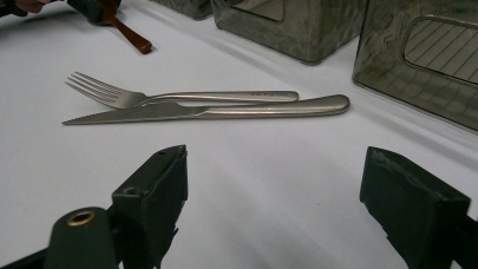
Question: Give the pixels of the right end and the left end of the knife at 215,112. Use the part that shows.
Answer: 349,107 and 62,117

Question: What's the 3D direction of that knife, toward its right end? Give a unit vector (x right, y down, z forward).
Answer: (0.98, -0.02, -0.17)

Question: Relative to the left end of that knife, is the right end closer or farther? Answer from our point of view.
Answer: Closer

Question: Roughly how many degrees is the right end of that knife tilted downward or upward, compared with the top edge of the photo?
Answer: Up by 2°

